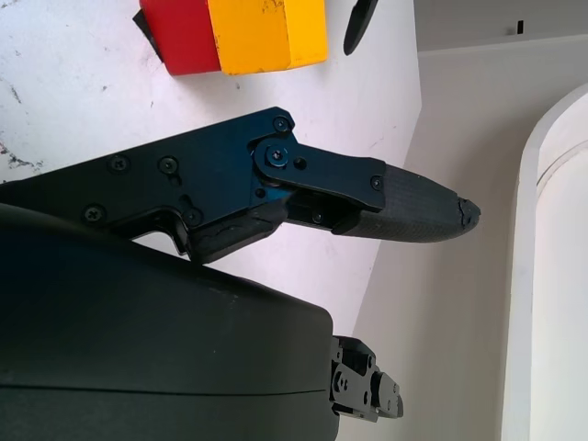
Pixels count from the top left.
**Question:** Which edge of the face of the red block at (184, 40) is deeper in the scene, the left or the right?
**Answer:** Left

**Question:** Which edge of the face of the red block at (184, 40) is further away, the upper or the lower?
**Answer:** Lower

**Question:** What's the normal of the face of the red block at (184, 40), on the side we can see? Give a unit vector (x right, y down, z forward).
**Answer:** (-0.44, 0.65, -0.62)

